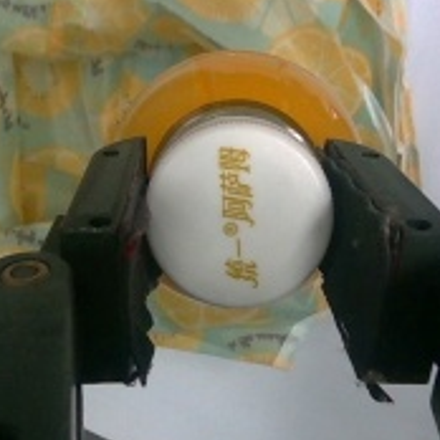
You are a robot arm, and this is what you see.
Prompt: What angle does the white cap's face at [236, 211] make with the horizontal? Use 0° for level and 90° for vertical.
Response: 6 degrees.

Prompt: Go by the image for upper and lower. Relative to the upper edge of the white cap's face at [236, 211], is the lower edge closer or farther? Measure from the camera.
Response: Farther.

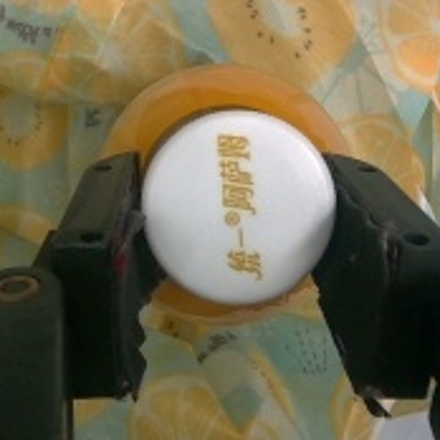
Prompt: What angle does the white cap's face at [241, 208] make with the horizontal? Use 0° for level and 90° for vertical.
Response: 4 degrees.

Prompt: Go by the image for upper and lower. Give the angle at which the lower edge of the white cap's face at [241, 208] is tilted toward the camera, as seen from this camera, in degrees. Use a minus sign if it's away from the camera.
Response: -7

